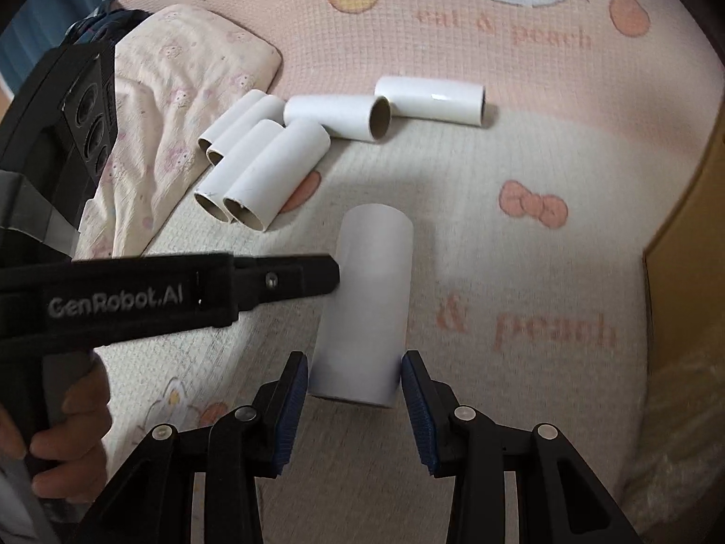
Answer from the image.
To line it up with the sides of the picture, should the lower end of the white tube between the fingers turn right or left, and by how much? turn it 9° right
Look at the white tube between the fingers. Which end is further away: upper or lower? upper
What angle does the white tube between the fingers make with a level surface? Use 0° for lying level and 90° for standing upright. 4°
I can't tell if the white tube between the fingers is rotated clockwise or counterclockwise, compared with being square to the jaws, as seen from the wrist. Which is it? clockwise
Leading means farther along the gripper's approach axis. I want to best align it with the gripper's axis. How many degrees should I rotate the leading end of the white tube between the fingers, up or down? turn it 47° down
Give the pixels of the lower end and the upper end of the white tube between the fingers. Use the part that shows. x=350, y=402 and x=383, y=204
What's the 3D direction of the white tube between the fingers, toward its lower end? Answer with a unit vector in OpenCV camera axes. [-0.15, 0.86, -0.49]
